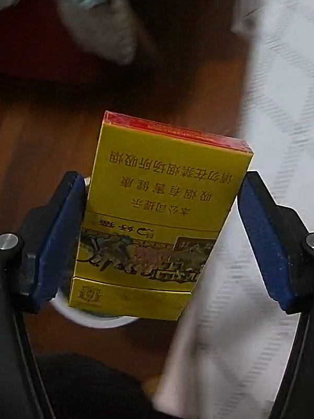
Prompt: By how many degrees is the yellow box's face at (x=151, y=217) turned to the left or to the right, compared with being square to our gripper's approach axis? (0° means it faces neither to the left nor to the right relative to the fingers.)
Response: 4 degrees to the right.

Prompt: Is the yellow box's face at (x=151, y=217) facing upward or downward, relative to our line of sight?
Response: Downward.

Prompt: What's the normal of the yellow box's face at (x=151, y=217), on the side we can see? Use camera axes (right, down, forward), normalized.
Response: [0.06, 0.53, -0.85]

